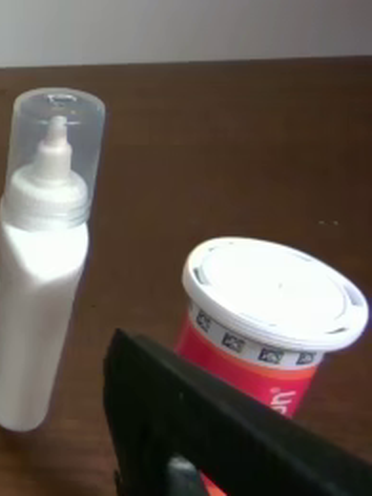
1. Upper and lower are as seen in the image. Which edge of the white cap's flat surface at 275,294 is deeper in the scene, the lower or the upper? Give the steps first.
Normal (right, down, forward): (0.16, -0.78, -0.60)
Result: the upper edge
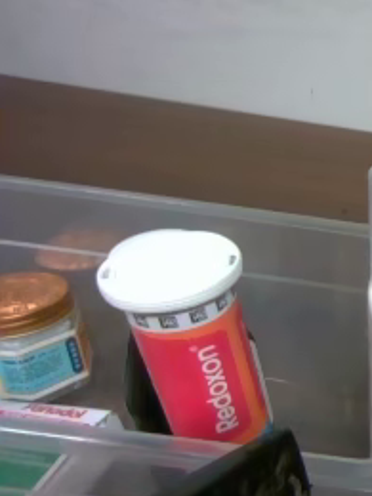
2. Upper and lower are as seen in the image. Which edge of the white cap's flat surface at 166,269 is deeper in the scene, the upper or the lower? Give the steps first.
Normal (right, down, forward): (-0.24, -0.76, -0.60)
Result: the upper edge
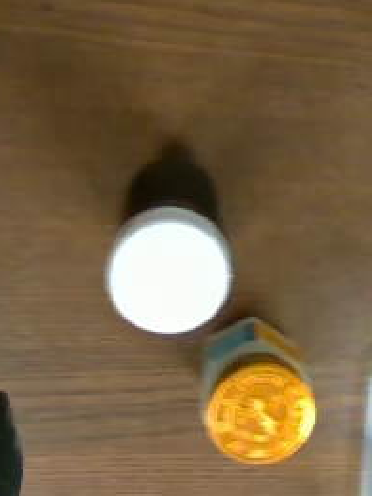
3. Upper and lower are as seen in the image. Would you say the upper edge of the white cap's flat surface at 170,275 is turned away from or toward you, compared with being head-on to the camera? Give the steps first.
Normal (right, down, forward): (0.02, 0.32, -0.95)
Result: toward me
